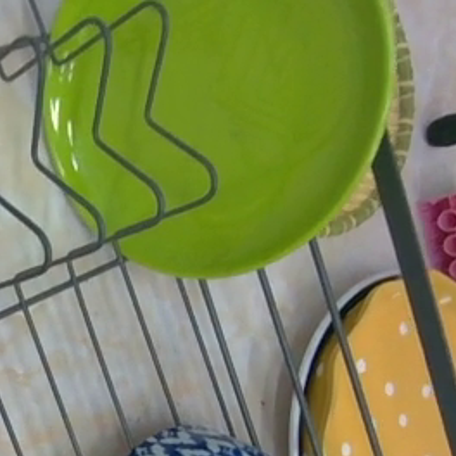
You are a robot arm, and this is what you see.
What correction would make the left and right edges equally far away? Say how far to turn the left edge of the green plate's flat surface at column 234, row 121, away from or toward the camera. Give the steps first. Normal (right, down, forward): (-0.40, 0.10, -0.91)
Result: Turn it 24 degrees toward the camera.
